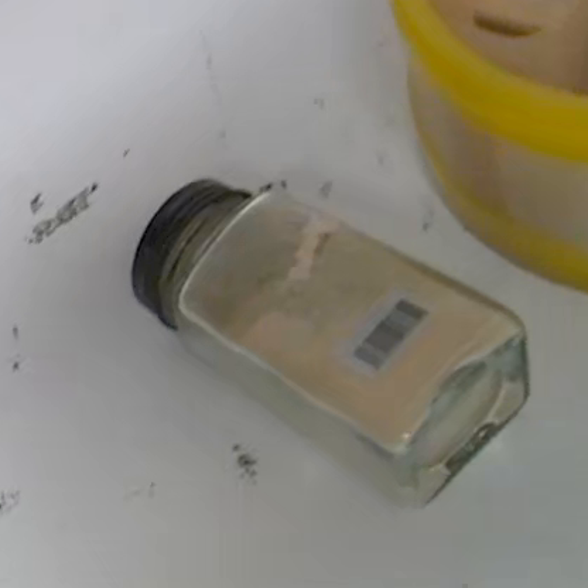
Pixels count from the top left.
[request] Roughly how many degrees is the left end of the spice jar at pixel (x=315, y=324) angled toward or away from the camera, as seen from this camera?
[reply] Away from the camera by 29°
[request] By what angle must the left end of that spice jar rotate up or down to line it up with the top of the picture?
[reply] Turn it down by 32°
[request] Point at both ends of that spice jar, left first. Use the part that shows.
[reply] (x=148, y=221) and (x=499, y=437)
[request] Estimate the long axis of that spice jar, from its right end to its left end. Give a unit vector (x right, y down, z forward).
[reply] x=-0.74, y=-0.47, z=0.49
